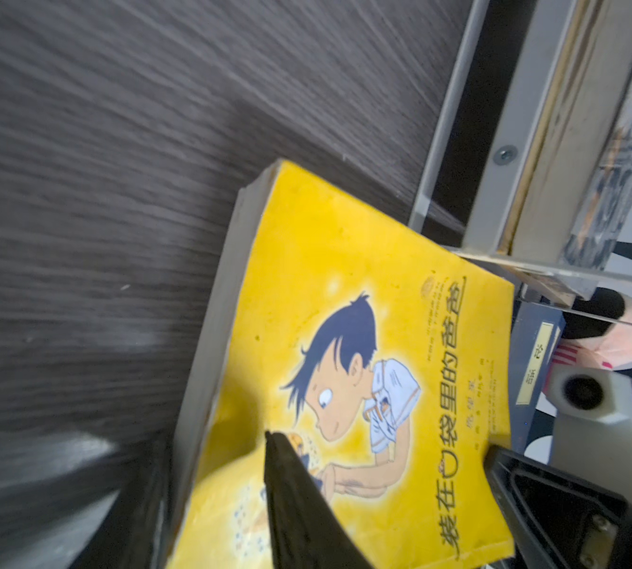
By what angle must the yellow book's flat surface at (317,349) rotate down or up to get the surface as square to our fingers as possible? Turn it down by 17 degrees.
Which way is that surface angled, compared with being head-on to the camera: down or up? Down.
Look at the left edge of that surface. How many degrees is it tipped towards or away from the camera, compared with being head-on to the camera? Towards the camera by 52 degrees.
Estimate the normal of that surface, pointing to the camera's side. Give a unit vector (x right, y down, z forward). x=0.76, y=0.16, z=-0.63
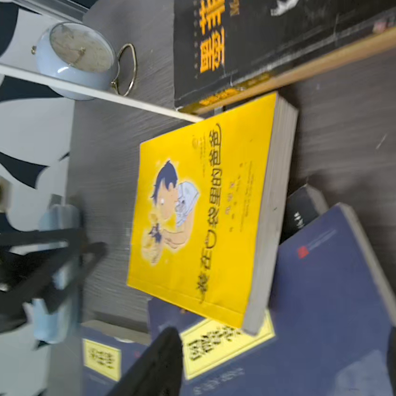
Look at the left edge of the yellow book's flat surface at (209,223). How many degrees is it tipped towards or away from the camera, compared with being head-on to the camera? Away from the camera by 61 degrees.
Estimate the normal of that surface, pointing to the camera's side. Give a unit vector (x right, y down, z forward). x=-0.88, y=-0.21, z=-0.43
